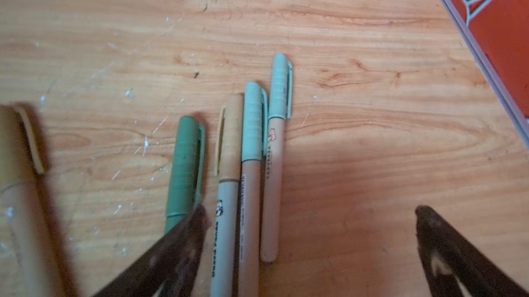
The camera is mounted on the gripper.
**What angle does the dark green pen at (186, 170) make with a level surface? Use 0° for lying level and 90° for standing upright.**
0 deg.

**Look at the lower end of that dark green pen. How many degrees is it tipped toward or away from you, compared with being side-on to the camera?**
Toward by 16 deg.

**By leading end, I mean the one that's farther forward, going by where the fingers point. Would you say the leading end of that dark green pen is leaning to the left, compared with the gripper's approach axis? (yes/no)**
Yes.

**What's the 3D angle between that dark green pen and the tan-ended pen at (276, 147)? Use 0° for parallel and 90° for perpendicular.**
9 deg.

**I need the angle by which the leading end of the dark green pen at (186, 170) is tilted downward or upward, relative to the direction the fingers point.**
Up by 32 deg.

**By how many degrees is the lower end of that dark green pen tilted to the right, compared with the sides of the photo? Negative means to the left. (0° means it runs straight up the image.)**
-7

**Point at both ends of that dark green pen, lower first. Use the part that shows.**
(178, 231) and (192, 116)

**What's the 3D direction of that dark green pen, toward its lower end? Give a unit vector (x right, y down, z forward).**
[0.07, 0.94, -0.33]

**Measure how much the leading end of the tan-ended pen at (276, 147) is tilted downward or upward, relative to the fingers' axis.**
Up by 32 deg.

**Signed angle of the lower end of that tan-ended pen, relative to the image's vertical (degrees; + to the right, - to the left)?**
-5

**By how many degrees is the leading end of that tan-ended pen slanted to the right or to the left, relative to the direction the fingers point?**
Right by 1 deg.

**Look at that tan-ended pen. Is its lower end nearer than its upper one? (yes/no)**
Yes.

